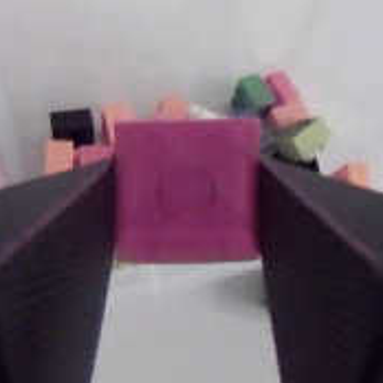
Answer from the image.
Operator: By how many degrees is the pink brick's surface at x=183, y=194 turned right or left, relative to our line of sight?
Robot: 2° left
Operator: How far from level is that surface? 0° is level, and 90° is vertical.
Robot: 34°
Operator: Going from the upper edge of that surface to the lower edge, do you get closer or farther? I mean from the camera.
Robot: farther
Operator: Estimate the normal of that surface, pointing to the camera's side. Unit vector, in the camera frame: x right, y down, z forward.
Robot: x=-0.03, y=0.18, z=-0.98
